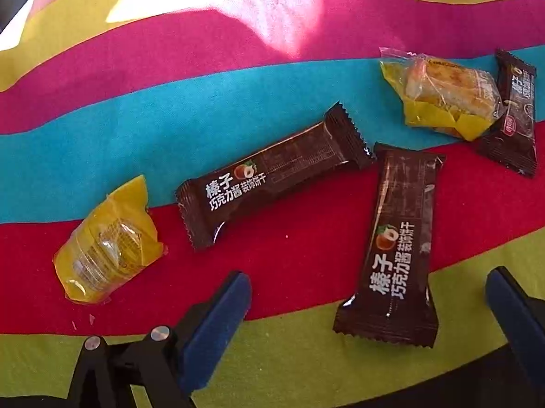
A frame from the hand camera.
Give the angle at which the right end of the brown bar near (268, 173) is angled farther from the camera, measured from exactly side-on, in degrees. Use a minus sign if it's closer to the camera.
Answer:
2
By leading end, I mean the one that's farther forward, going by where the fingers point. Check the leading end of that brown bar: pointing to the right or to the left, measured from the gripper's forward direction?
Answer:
Right
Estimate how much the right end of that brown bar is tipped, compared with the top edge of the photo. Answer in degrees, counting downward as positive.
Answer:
-28
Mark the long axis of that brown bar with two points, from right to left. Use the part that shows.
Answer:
(359, 127) and (181, 223)
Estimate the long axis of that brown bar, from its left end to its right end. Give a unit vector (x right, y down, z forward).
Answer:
(0.88, -0.48, -0.01)
